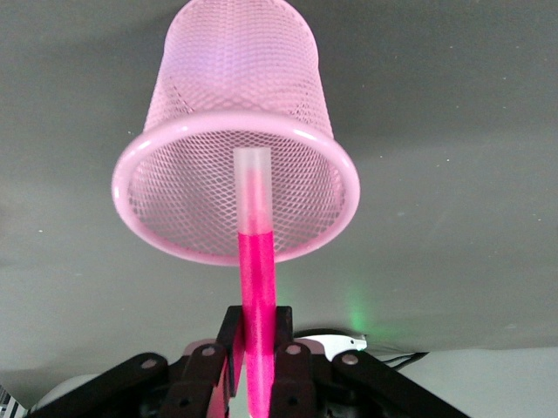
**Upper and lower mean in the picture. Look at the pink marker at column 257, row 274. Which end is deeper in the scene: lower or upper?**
The lower end.

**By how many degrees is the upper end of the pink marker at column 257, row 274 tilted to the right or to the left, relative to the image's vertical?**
2° to the left.

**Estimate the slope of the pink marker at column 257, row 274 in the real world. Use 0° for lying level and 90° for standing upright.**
39°.

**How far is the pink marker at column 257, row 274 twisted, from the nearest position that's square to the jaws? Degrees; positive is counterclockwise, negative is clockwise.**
0

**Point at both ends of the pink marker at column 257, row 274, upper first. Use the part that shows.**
column 253, row 148 and column 262, row 417

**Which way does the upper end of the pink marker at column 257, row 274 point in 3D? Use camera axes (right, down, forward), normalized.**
[-0.02, -0.97, -0.25]

